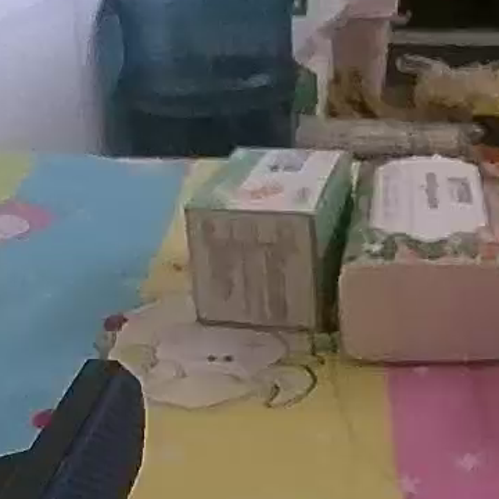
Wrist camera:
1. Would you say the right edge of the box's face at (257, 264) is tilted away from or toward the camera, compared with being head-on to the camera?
toward
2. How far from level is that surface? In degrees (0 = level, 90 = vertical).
88 degrees
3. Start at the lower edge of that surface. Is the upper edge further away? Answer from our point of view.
no
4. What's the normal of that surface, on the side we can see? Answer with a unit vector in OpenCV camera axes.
[-0.29, 0.41, -0.87]
